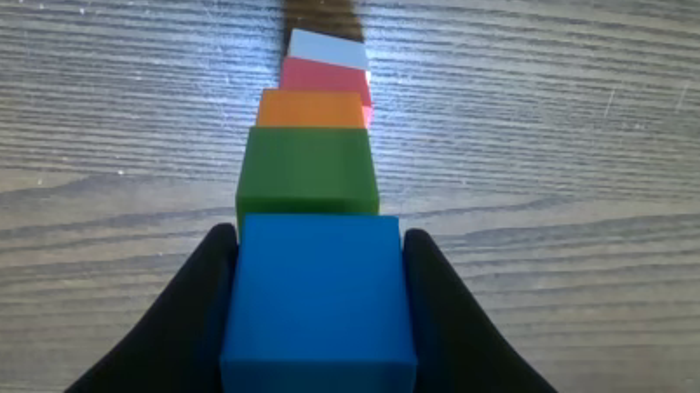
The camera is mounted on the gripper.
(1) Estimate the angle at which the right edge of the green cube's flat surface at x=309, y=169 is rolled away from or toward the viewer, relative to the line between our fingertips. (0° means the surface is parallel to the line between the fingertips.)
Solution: 0 deg
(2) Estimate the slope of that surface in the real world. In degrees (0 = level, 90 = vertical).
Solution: 80 deg
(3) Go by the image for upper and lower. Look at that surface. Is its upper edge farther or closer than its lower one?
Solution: farther
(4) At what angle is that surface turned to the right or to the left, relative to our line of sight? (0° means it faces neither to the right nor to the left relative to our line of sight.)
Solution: to the right by 1 deg
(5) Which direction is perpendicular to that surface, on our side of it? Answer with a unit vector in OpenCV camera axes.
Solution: [0.06, -0.72, -0.69]
